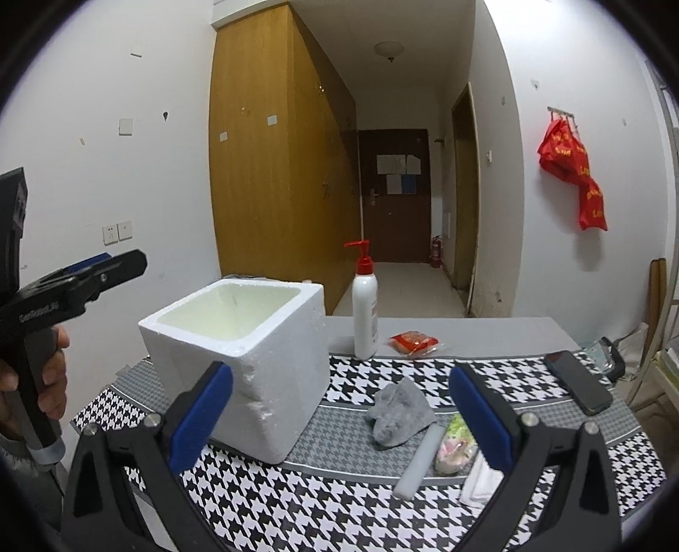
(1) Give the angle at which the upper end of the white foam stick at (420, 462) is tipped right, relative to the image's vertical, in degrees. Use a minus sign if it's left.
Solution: 27
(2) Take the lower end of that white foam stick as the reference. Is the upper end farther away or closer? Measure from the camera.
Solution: Farther away
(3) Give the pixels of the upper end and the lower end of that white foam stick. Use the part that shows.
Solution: (438, 424) and (400, 499)
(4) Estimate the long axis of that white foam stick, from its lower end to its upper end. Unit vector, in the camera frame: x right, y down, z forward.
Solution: x=0.55, y=-0.28, z=0.79
